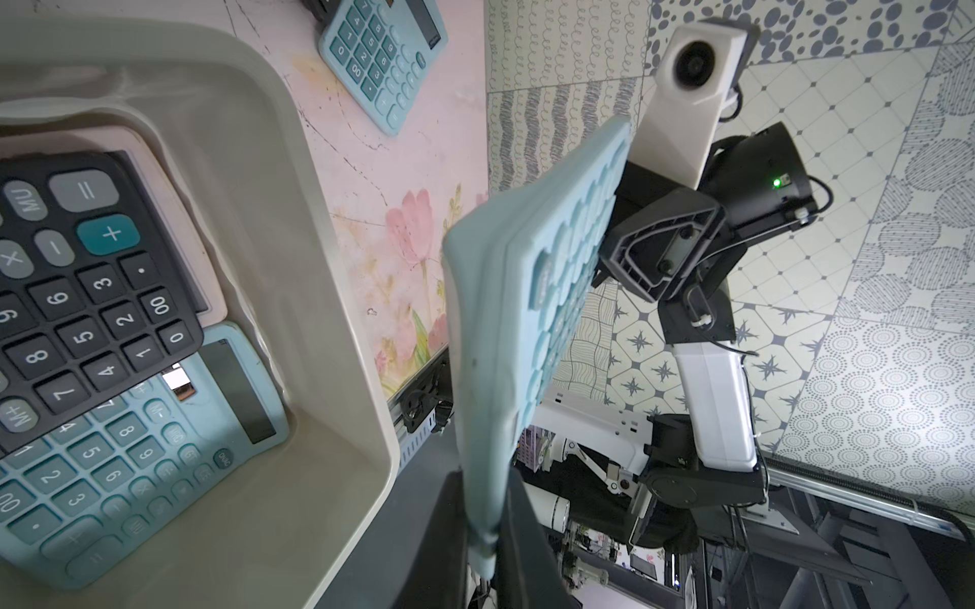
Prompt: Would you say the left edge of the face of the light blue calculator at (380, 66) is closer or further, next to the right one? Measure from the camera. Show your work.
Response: Normal (right, down, forward): (0.86, 0.29, -0.42)
Result: Closer.

